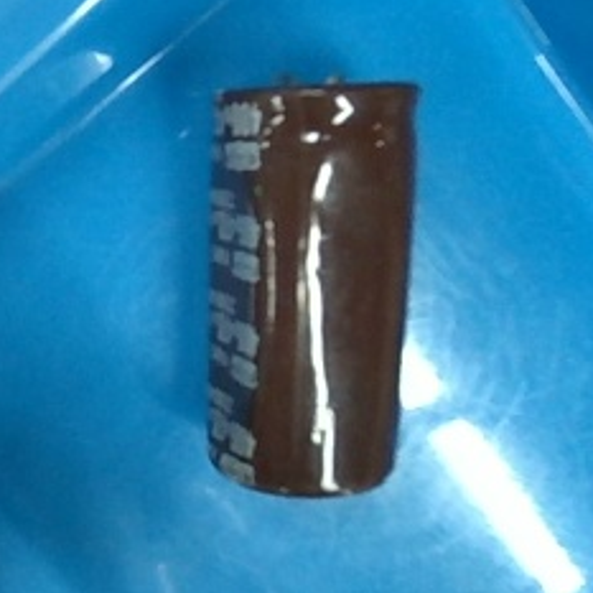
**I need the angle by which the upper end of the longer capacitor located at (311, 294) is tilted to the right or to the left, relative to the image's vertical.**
right by 3°

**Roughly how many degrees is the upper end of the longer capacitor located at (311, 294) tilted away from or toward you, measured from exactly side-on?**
toward by 12°

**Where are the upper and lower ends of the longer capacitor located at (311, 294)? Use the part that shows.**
(323, 84) and (299, 498)

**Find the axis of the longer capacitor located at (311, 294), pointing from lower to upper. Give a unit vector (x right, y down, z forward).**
(0.04, -0.98, -0.20)

